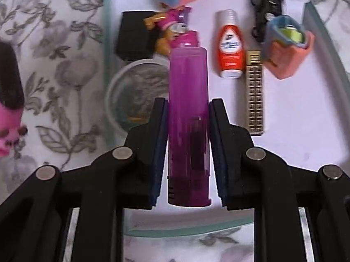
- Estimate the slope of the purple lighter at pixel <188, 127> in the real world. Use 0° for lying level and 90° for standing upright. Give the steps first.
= Ends: upper <186, 47>; lower <190, 206>
Axis, lower to upper (right, down, forward): x=-0.02, y=-1.00, z=-0.02
Up: x=-0.23, y=-0.16, z=-0.96
Result: 10 degrees
